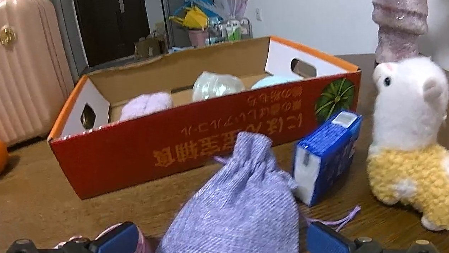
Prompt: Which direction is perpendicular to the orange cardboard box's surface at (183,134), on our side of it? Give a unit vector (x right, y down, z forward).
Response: (0.33, 0.48, -0.82)

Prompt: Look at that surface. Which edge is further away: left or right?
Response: Right

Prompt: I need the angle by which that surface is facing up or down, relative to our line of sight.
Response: 31° down

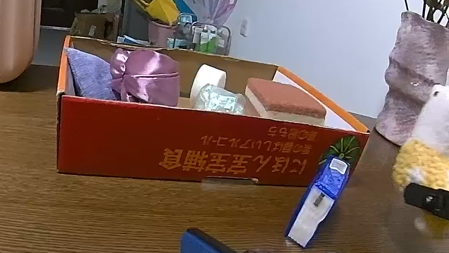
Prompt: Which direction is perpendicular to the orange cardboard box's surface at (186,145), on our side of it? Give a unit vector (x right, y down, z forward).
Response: (0.34, 0.49, -0.80)

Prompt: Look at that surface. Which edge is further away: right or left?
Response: Right

